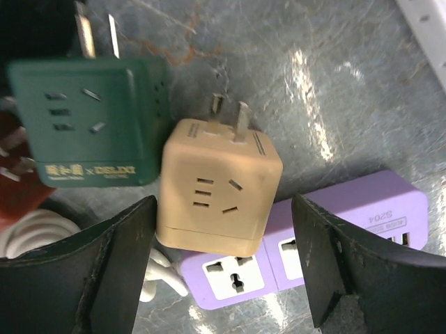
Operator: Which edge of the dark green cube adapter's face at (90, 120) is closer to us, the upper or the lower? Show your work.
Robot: Normal (right, down, forward): (0.02, 0.38, -0.92)
Result: Upper
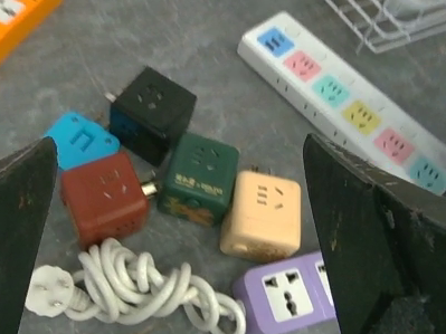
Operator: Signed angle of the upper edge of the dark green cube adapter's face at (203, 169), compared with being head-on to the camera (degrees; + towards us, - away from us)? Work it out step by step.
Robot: Normal (right, down, forward): (0.23, -0.43, -0.87)
Result: -26
